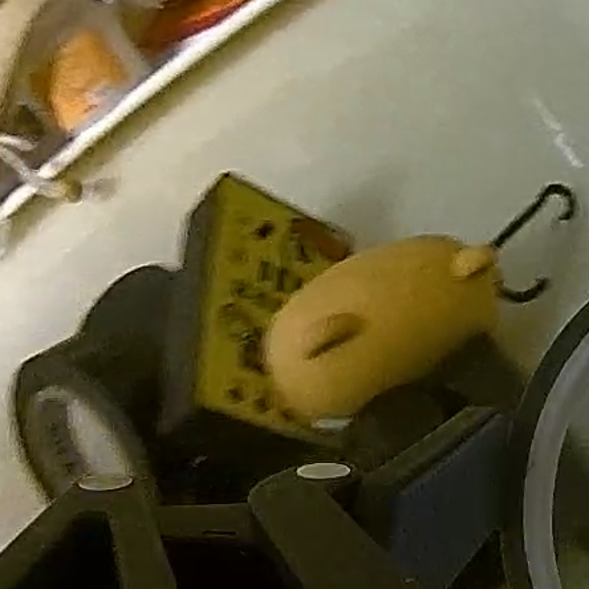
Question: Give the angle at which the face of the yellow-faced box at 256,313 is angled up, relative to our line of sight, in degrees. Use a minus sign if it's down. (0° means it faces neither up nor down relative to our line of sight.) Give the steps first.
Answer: Normal (right, down, forward): [0.44, -0.51, -0.74]
Result: 33

